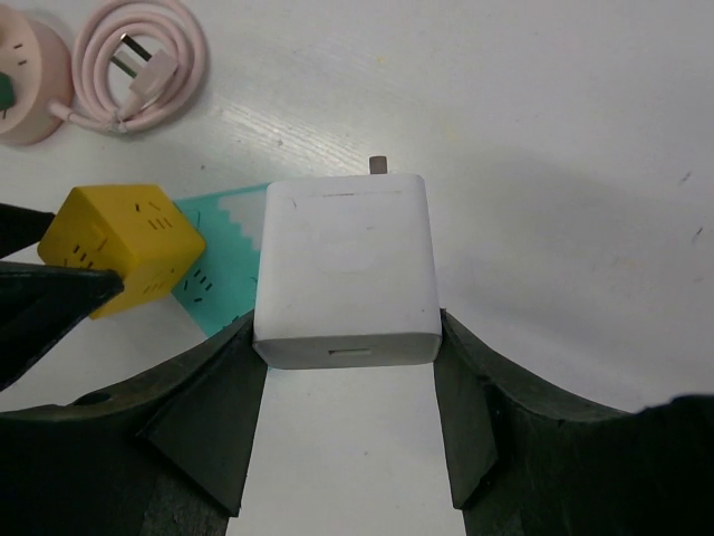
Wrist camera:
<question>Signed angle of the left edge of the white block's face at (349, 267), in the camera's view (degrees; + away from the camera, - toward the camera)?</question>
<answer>6</answer>
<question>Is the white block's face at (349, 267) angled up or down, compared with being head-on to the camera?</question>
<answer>up</answer>
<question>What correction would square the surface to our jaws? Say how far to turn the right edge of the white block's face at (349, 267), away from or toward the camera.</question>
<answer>turn it 3 degrees away from the camera</answer>
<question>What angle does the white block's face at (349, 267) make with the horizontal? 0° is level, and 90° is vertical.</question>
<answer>28 degrees</answer>
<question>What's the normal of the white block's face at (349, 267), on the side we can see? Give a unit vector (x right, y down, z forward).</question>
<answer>x=-0.08, y=-0.40, z=-0.91</answer>
